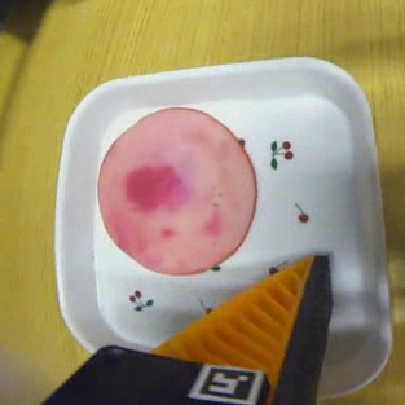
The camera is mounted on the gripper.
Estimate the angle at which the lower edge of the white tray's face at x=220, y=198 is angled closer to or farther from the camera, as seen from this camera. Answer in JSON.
{"direction": "closer", "degrees": 6}
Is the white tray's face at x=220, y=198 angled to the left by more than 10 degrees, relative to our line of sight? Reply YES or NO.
YES
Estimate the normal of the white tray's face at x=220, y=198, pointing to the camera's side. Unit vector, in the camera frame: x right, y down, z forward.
(-0.46, -0.09, -0.88)
